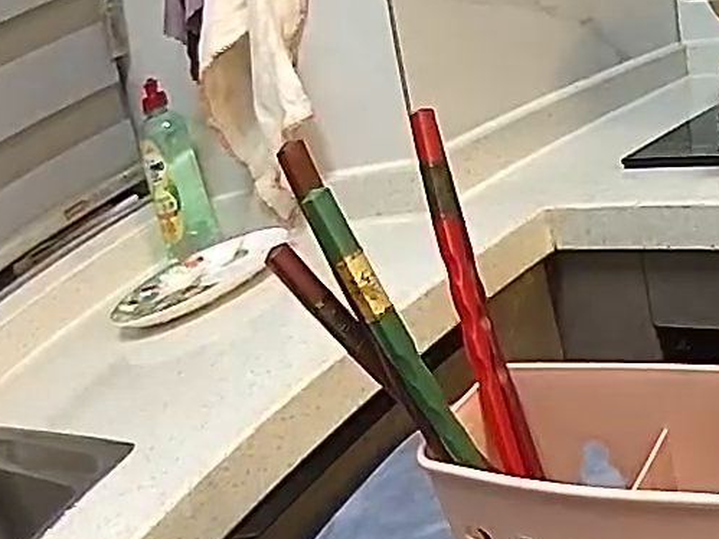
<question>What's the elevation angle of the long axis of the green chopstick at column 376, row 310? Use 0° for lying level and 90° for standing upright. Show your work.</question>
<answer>Ends: upper column 285, row 144; lower column 477, row 474
Axis, lower to upper (right, down, forward): [-0.52, -0.85, -0.10]
Up: [-0.31, -0.91, -0.29]
Result: 73°</answer>
